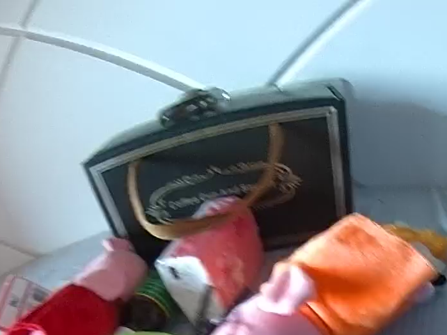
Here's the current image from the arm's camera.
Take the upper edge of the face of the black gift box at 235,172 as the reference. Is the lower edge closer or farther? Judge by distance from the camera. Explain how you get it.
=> Normal (right, down, forward): x=-0.11, y=0.33, z=-0.94
Result: Farther.
